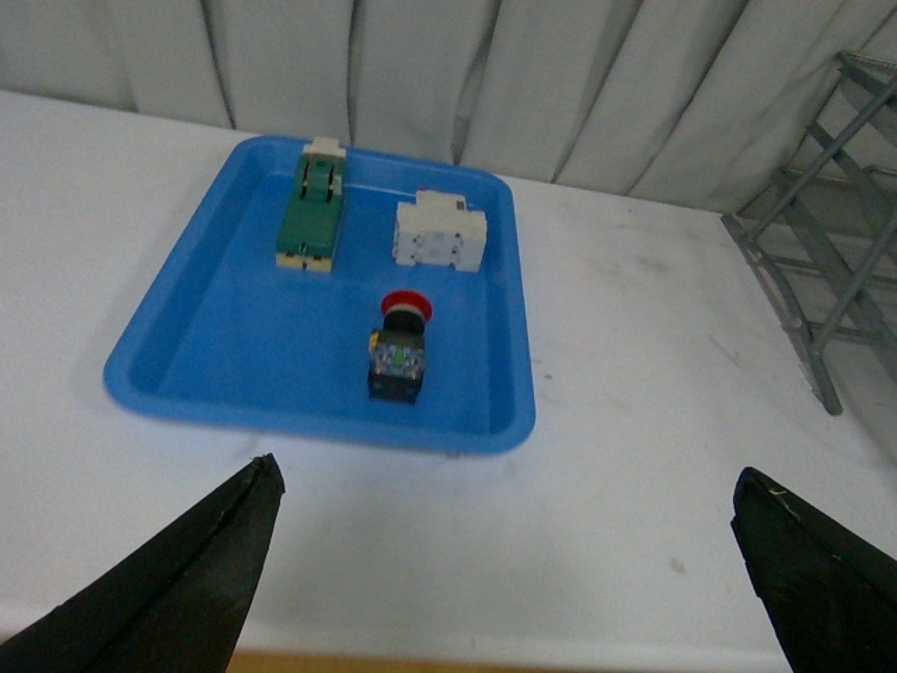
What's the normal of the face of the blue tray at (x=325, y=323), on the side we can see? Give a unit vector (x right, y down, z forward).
(0.17, -0.68, -0.71)
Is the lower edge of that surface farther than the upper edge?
No
